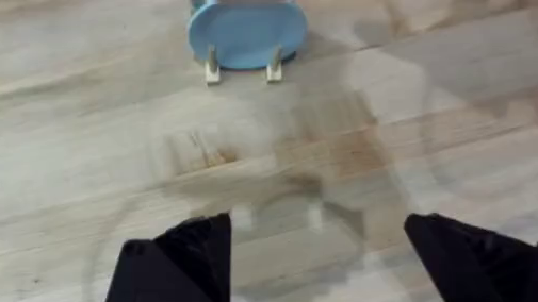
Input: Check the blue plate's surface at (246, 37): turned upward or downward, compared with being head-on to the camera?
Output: downward
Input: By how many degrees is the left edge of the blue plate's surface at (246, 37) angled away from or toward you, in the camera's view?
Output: toward me by 4 degrees
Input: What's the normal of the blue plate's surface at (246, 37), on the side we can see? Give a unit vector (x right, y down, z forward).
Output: x=0.06, y=0.94, z=-0.33
